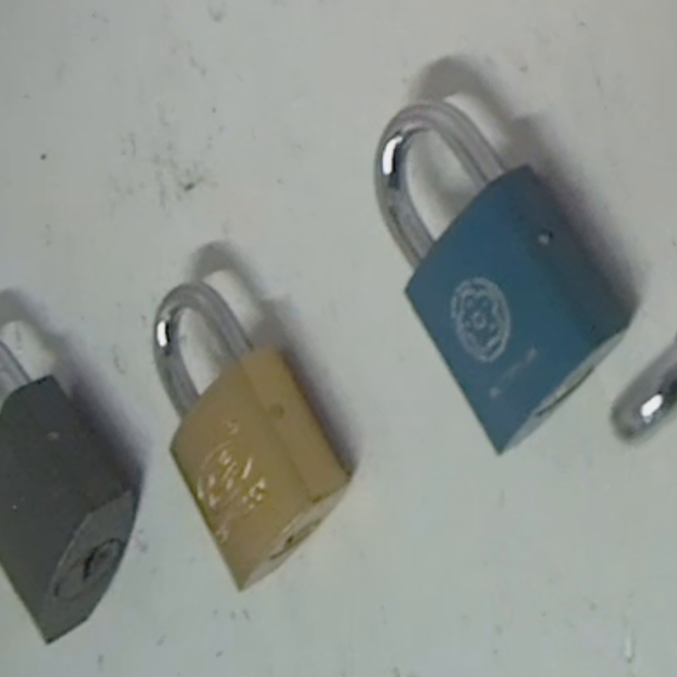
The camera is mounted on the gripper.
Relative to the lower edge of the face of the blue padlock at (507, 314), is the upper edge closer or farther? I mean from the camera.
Closer
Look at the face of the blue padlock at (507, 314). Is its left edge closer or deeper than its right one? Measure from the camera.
Deeper
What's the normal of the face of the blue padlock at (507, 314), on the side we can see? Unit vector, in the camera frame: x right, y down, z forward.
x=-0.73, y=0.30, z=-0.61
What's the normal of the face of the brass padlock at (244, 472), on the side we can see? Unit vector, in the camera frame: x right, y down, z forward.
x=-0.69, y=0.26, z=-0.67
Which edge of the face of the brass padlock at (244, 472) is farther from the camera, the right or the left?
The left edge
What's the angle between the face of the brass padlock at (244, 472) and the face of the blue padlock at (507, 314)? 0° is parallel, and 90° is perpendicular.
4 deg
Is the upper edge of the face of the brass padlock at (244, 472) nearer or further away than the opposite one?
Nearer
